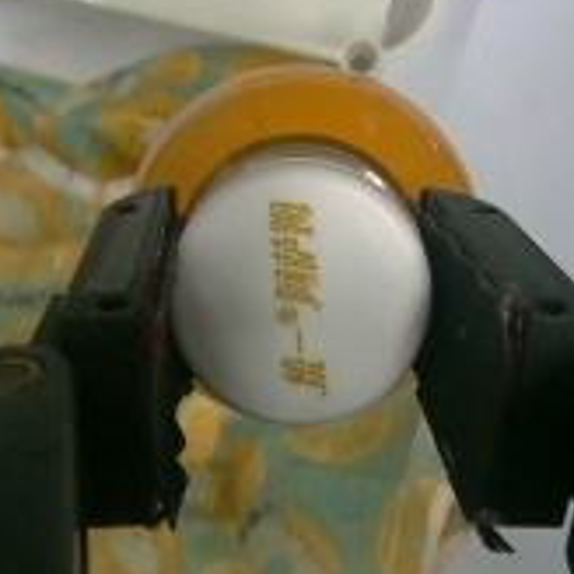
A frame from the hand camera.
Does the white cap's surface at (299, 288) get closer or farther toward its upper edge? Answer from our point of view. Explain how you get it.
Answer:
Normal (right, down, forward): (0.00, 0.25, -0.97)
Result: Closer
